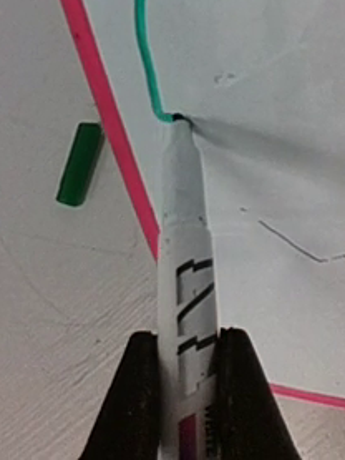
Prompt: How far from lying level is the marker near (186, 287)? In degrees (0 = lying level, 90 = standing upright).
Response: 23°

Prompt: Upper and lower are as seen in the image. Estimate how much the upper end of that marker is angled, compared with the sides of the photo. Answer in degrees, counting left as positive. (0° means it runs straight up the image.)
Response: 2

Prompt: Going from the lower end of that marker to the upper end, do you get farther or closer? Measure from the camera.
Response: farther

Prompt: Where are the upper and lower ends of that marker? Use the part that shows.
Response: (181, 115) and (191, 459)

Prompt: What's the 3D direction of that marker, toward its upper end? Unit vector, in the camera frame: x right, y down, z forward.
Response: x=0.00, y=-0.78, z=0.63

